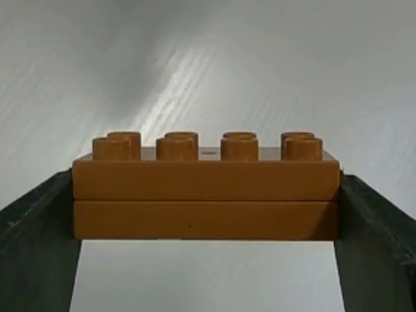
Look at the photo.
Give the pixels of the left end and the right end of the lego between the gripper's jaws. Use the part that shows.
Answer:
(72, 175) and (340, 170)
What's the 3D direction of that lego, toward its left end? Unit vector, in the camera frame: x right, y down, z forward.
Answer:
[-1.00, 0.02, 0.04]
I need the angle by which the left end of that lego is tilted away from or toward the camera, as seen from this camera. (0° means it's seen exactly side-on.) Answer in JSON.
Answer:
{"direction": "away", "degrees": 2}
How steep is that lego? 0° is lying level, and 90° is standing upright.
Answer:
15°
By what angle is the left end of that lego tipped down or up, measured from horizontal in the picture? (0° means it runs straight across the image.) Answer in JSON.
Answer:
{"direction": "down", "degrees": 1}
